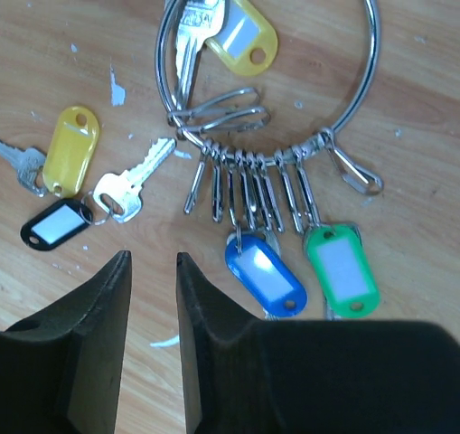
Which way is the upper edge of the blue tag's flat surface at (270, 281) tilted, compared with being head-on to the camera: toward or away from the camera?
Toward.
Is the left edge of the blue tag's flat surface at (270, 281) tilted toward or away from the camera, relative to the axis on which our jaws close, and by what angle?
Away by 13 degrees.
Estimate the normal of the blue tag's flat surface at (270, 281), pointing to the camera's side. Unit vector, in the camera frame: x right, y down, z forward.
x=-0.06, y=0.35, z=-0.93
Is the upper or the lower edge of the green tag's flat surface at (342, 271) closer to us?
Upper.
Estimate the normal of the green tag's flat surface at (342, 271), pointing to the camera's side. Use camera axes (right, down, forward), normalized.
x=-0.10, y=0.35, z=-0.93
